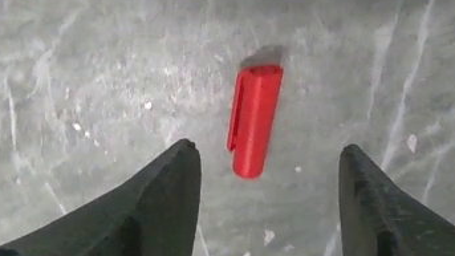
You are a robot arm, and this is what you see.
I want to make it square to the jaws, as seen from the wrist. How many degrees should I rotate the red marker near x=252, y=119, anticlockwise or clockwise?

turn it 11 degrees anticlockwise

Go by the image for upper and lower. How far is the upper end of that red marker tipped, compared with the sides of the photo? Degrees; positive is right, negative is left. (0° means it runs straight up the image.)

10

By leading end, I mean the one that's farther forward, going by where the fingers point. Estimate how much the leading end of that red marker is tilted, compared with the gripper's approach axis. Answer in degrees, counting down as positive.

-63

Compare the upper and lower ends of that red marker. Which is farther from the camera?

the lower end

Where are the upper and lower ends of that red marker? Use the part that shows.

x=262, y=62 and x=242, y=177

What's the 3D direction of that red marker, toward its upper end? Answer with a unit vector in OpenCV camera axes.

(0.13, -0.87, -0.48)

